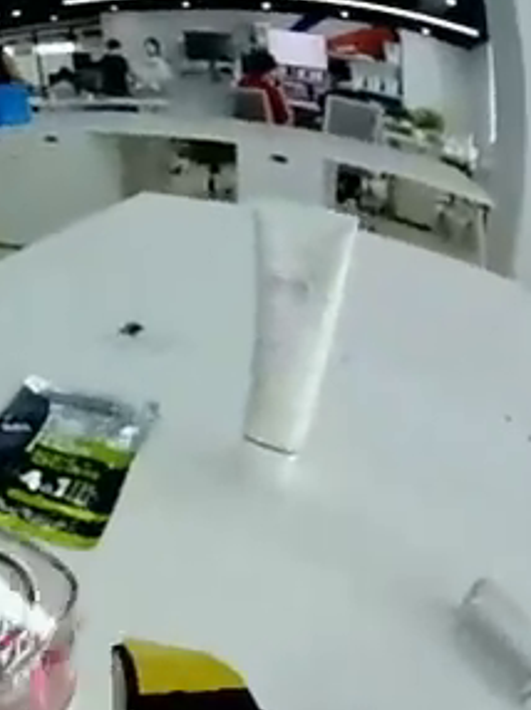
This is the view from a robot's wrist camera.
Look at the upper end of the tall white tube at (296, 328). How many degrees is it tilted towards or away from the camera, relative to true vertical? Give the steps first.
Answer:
Ends: upper (308, 205); lower (272, 449)
Axis, lower to upper (right, down, forward): (0.16, -0.89, -0.43)
Up: (0.16, -0.87, -0.46)
Result: away by 3°
